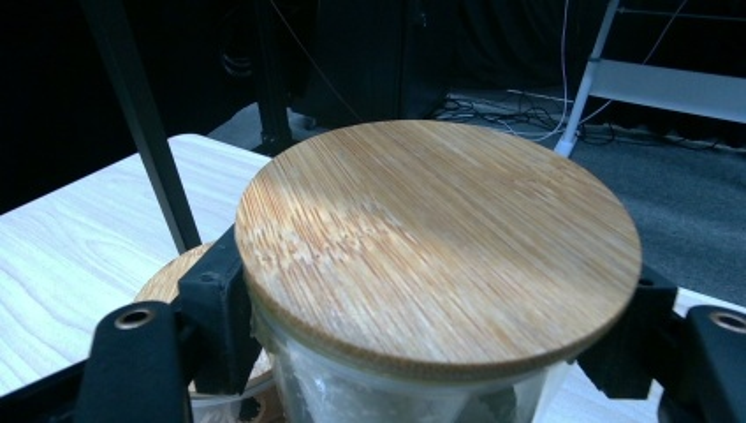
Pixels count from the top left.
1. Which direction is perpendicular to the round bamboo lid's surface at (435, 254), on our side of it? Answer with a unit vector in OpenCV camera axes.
x=0.01, y=-0.79, z=-0.61
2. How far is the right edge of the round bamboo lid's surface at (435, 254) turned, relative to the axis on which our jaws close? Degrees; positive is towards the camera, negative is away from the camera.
0
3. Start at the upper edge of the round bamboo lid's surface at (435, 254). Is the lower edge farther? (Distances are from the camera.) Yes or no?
no
